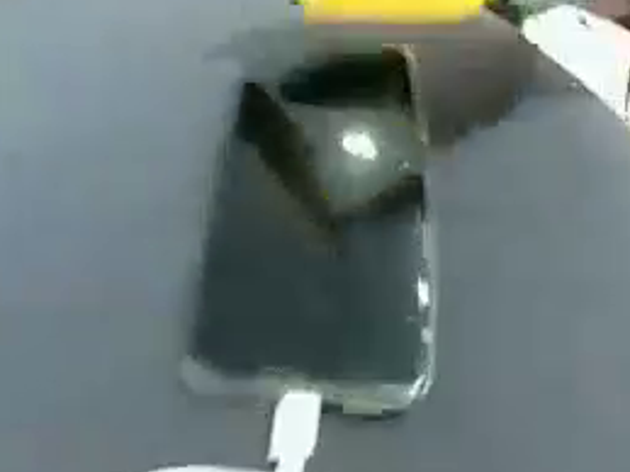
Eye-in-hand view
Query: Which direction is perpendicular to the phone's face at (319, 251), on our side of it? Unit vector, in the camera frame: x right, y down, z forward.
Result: (-0.05, -0.58, -0.81)
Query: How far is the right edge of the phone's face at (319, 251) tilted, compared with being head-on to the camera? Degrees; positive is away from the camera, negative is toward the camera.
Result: -2
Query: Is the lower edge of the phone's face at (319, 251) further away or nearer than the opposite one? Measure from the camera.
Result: Nearer.
